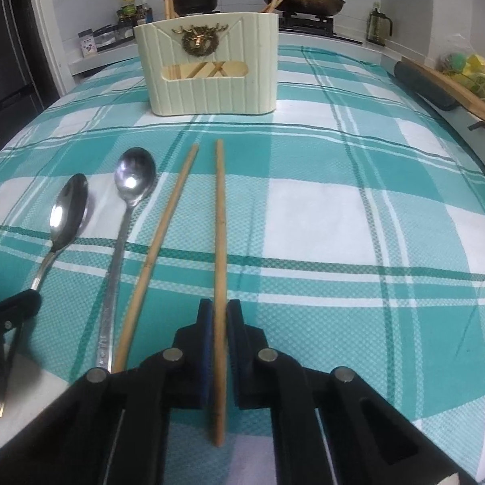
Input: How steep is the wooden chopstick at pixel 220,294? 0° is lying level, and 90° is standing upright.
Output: 0°
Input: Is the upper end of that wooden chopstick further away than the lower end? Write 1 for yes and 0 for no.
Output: 1
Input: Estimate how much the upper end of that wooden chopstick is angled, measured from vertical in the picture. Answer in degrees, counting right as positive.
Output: 0
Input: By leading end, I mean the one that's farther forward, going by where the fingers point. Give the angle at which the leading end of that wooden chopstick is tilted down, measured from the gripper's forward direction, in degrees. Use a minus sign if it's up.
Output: -39
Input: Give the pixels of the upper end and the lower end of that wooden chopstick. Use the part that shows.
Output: 220,139 and 220,446
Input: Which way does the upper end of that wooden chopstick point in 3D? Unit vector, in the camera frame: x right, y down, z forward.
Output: x=-0.05, y=-0.81, z=0.59
